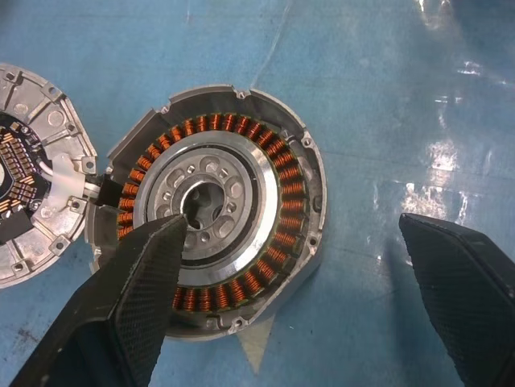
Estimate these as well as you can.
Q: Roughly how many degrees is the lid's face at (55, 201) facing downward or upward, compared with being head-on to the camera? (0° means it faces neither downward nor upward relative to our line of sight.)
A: Upward by 6°.
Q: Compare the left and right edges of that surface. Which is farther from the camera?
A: The left edge.
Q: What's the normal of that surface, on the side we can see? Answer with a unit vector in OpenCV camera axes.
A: (-0.09, -0.10, -0.99)
